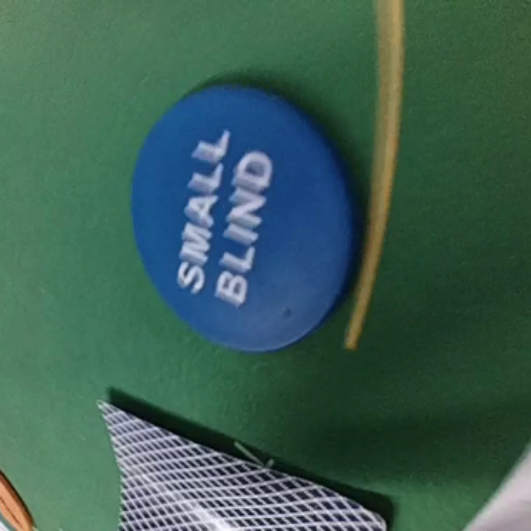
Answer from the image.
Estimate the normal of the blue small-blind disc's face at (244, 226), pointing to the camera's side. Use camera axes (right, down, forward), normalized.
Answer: [-0.52, 0.27, -0.81]
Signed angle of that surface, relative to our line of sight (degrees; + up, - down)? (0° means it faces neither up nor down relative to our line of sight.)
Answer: -14
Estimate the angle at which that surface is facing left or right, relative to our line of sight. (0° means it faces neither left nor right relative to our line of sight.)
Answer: 34 degrees left
